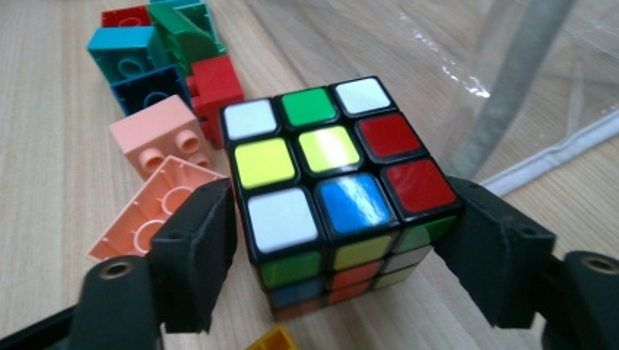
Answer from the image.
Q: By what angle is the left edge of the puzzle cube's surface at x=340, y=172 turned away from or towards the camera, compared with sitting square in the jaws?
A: 2° towards
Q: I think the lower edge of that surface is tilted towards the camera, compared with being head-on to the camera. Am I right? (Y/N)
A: Y
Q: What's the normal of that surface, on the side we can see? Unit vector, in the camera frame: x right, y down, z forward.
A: x=0.04, y=-0.57, z=-0.82
